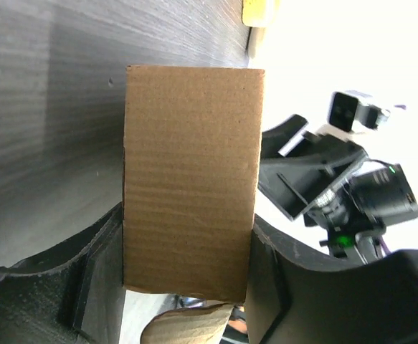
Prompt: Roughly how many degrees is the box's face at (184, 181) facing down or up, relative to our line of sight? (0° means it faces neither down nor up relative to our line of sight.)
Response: Down by 9°

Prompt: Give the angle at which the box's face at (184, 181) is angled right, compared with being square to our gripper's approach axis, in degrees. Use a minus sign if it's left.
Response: -7

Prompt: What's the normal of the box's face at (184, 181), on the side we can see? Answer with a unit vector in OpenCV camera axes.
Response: [0.00, 0.12, -0.99]

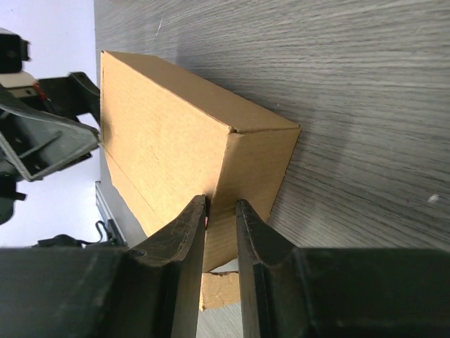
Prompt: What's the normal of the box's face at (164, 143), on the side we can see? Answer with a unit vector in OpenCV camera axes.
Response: [-0.78, 0.18, -0.60]

